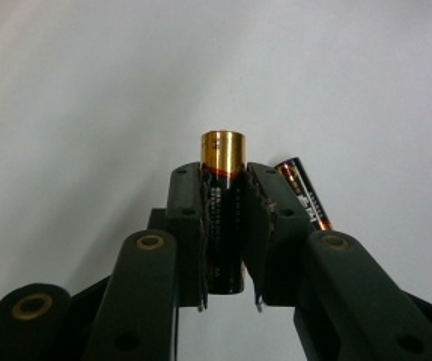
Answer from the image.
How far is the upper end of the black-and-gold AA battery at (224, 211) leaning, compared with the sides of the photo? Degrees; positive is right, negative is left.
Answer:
1
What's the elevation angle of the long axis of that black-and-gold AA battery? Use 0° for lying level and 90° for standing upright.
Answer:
13°
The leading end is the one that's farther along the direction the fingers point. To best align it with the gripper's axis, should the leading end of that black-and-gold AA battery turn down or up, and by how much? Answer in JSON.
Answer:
{"turn": "down", "degrees": 73}
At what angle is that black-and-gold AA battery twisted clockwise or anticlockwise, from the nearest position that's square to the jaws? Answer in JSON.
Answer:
{"direction": "clockwise", "degrees": 1}
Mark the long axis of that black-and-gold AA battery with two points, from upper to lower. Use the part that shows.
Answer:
(225, 131) and (223, 293)
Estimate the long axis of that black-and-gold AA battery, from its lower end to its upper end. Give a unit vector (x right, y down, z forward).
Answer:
x=0.01, y=-1.00, z=-0.01
